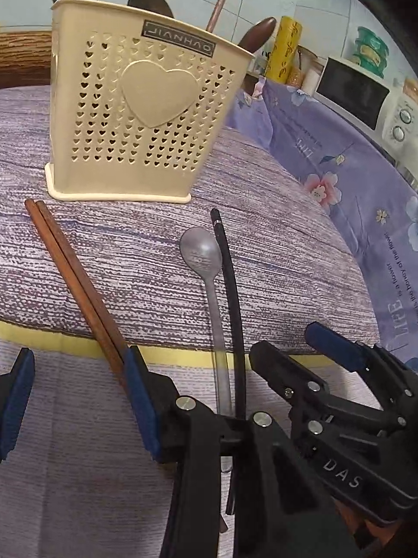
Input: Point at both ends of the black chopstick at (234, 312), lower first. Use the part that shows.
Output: (240, 418) and (213, 208)
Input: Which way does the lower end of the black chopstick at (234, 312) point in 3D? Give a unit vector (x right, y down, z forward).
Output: x=0.10, y=0.78, z=-0.61
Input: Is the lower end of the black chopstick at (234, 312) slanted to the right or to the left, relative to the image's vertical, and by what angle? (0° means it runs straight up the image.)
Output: 7° right
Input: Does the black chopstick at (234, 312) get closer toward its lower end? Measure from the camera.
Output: yes
